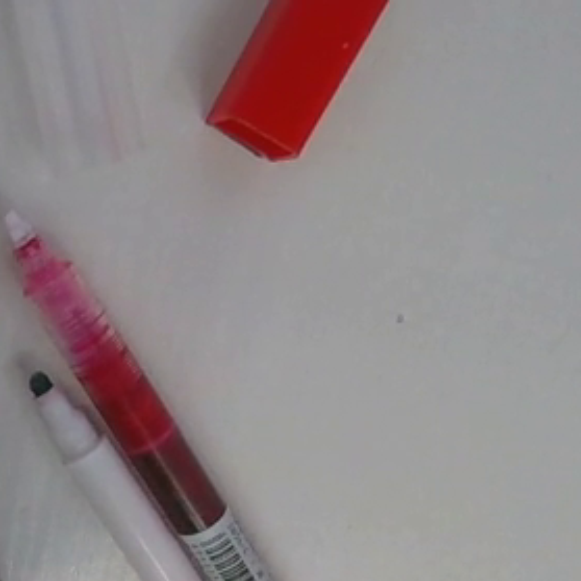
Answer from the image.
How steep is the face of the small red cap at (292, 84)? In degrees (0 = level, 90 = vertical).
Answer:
1°
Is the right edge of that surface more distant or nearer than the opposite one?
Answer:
More distant
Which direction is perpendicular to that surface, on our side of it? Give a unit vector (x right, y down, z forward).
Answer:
x=0.39, y=0.10, z=-0.92
